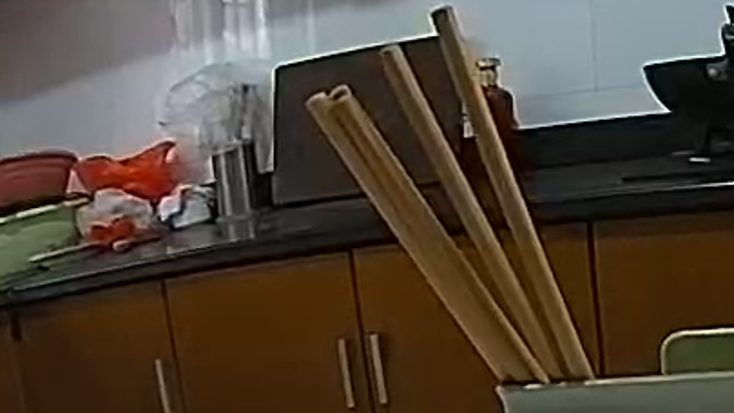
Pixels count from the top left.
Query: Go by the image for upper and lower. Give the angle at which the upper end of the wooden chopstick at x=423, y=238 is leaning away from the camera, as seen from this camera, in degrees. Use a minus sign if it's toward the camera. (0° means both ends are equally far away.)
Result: -15
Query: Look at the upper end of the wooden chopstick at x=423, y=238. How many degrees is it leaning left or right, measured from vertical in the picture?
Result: Left by 35 degrees.
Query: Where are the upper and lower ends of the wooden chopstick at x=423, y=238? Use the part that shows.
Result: x=322, y=89 and x=528, y=386
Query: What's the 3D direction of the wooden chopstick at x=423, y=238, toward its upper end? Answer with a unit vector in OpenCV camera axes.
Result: [-0.58, -0.79, -0.20]
